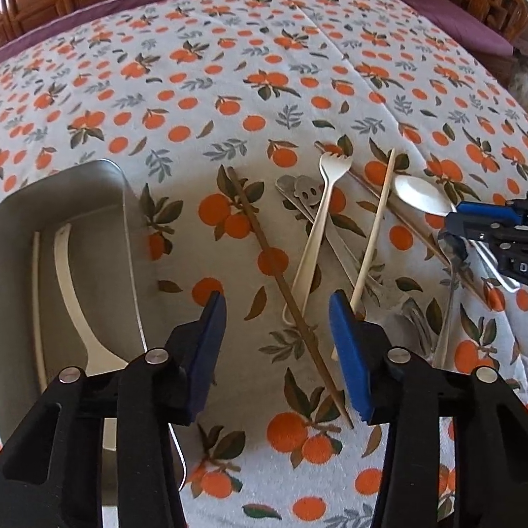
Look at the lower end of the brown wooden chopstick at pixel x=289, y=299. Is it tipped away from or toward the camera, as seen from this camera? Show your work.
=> Ends: lower x=351, y=428; upper x=229, y=167
Axis, upper to lower (right, down, forward): x=0.38, y=0.87, z=-0.32
Result: toward the camera
